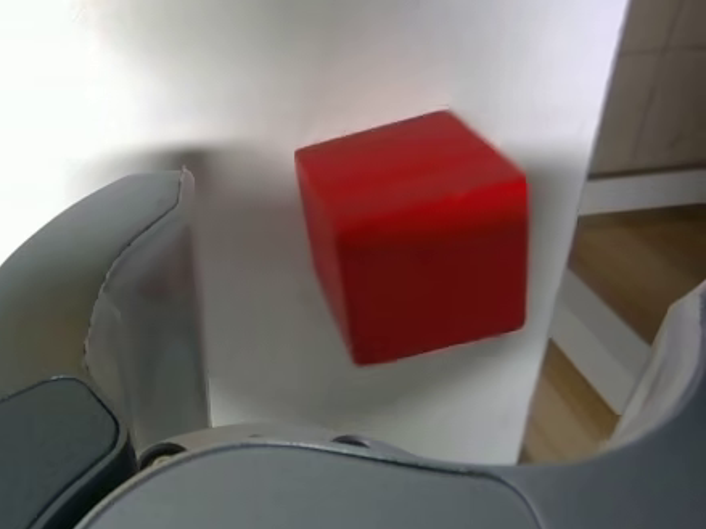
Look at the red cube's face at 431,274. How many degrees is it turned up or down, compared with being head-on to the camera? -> 35° down
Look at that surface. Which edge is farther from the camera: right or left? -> the right edge
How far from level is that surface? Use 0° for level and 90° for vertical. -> 2°
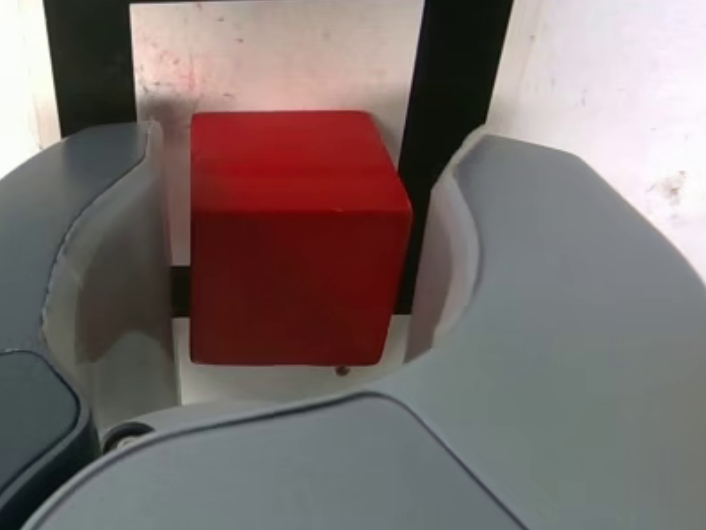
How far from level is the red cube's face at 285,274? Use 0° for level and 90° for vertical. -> 6°
